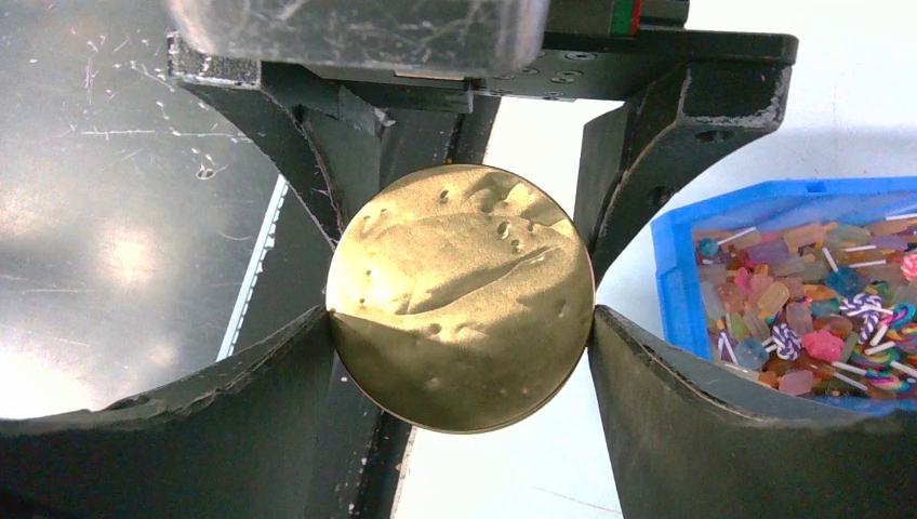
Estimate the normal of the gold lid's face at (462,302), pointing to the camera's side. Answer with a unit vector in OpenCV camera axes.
x=-0.07, y=-0.11, z=-0.99
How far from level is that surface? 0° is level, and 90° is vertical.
9 degrees
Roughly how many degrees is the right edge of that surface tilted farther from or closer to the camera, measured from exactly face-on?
4 degrees closer
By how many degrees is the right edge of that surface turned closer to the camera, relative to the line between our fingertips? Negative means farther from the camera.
3
